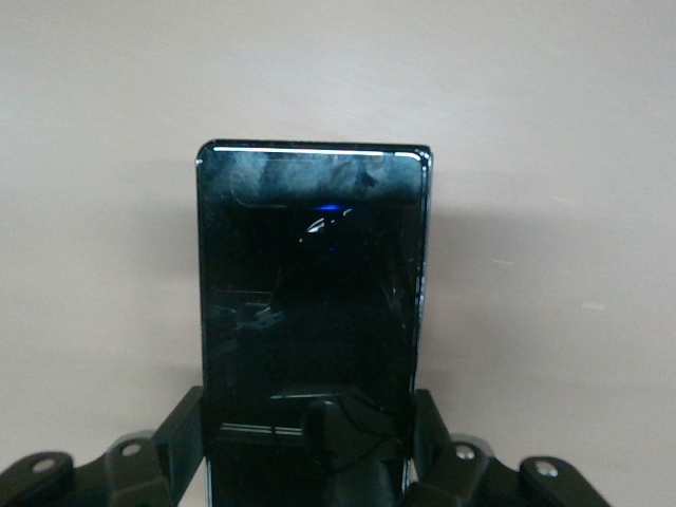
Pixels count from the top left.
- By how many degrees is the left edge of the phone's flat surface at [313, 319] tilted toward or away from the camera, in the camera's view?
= Away from the camera by 8 degrees.
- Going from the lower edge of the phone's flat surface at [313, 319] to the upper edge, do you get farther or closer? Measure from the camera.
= Closer.
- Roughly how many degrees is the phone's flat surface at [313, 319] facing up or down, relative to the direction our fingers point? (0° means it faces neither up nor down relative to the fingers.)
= Down by 4 degrees.
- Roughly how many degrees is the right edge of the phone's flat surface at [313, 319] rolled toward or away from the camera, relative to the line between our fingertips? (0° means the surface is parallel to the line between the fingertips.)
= Toward the camera by 4 degrees.
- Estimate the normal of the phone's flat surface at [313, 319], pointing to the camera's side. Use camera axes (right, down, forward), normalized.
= (-0.07, 0.19, -0.98)
